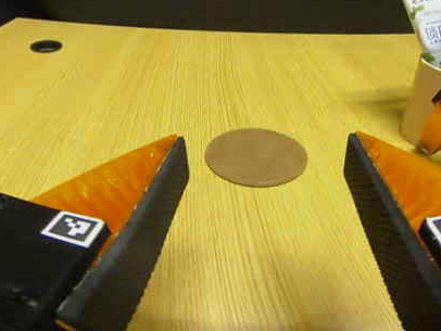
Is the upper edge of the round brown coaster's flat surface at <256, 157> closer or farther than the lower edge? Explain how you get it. Normal (right, down, forward): [0.04, -0.71, -0.71]
Result: Farther
